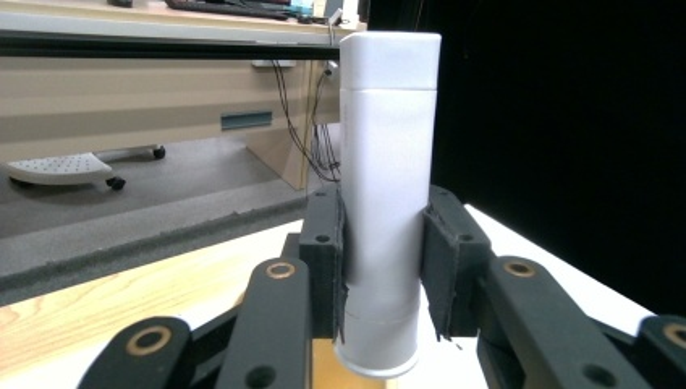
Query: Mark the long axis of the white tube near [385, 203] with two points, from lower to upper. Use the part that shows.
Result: [381, 377] and [388, 32]
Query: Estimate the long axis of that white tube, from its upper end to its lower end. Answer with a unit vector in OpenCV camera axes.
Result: (0.01, 0.97, 0.25)
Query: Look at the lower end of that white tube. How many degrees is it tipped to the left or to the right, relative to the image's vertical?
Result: Left by 1 deg
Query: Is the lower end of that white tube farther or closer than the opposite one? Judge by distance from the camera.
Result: Farther
